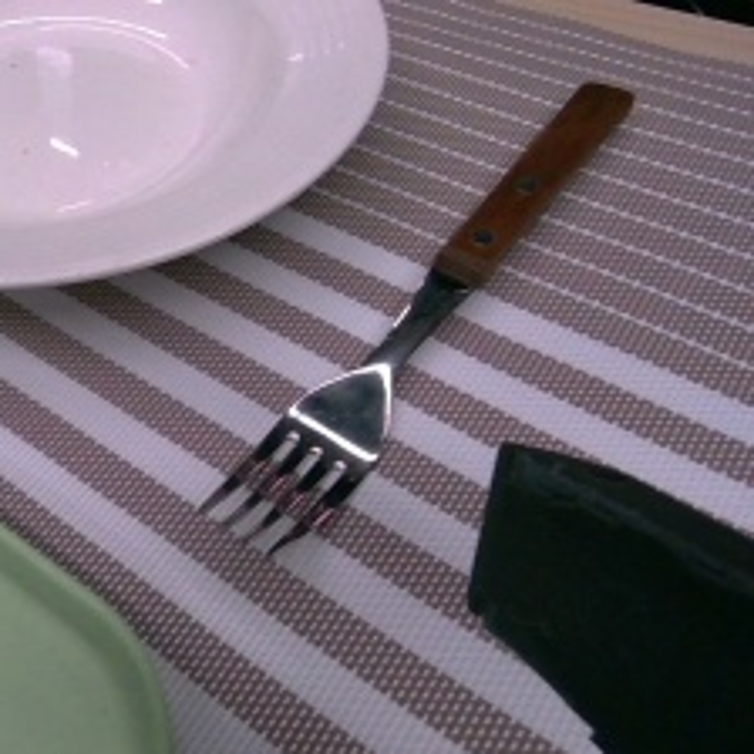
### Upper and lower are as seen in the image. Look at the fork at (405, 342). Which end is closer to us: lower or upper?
lower

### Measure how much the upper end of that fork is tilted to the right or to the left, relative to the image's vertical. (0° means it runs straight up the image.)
right by 38 degrees

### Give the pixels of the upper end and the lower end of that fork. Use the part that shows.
(608, 85) and (244, 545)

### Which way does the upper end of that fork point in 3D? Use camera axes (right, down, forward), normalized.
(0.49, -0.68, 0.54)

